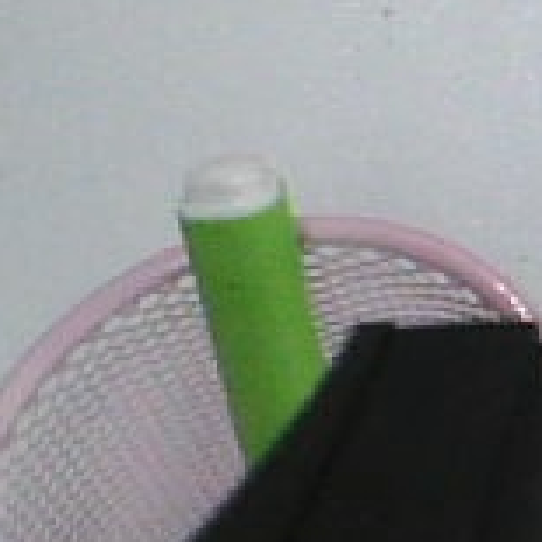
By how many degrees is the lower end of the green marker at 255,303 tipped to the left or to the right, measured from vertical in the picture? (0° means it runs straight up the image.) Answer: 12 degrees right
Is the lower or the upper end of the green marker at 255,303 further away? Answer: lower
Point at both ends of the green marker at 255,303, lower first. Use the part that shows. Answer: 285,452 and 225,157
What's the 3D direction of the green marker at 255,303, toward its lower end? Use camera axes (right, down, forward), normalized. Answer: x=0.20, y=0.89, z=0.41
